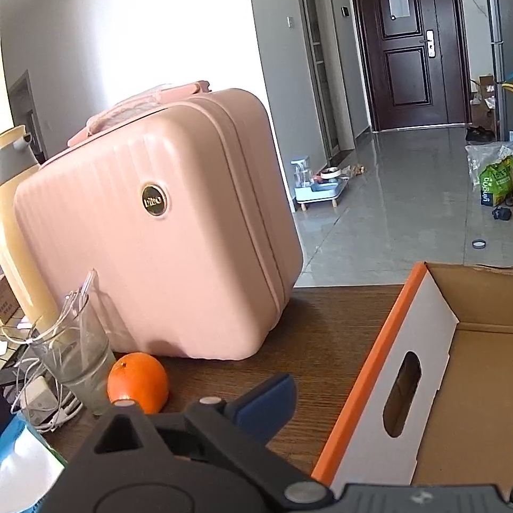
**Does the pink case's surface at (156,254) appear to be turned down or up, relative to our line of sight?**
Down.

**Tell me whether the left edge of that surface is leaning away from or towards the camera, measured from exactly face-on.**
Away from the camera.

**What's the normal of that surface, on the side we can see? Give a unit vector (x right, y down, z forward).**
[-0.37, 0.53, -0.76]

